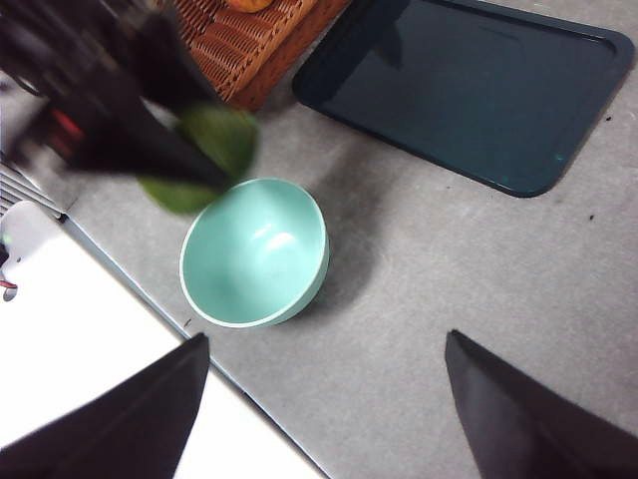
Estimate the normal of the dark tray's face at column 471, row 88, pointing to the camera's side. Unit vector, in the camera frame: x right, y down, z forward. x=-0.33, y=-0.39, z=-0.86
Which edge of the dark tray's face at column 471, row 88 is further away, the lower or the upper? Upper
